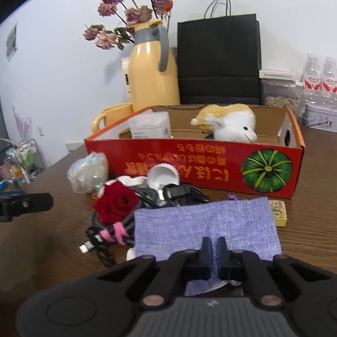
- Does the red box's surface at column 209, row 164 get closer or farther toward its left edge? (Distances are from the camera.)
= farther
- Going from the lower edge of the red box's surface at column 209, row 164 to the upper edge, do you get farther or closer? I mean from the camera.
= closer
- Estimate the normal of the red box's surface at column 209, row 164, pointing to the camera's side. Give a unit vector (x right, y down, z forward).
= [-0.43, 0.51, -0.75]
